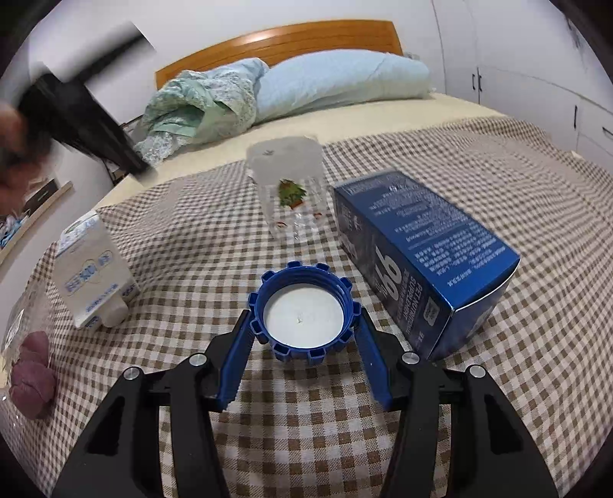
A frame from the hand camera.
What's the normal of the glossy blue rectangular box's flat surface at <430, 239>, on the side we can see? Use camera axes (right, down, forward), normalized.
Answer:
[-0.19, -0.74, -0.64]
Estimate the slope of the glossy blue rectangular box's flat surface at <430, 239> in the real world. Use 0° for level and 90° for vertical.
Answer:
1 deg
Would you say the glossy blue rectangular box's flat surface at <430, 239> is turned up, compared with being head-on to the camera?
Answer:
yes
